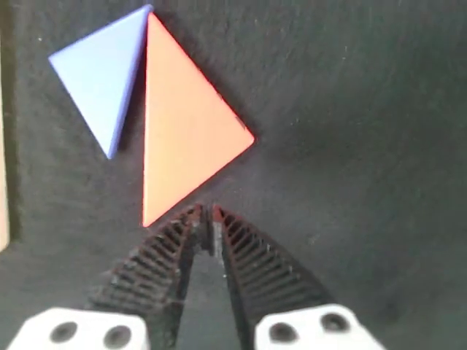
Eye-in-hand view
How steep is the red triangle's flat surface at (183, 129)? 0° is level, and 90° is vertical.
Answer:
1 deg
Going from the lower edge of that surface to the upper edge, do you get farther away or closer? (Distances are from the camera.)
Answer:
Closer
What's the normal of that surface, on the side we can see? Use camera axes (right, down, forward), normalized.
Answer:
x=0.05, y=0.33, z=-0.94
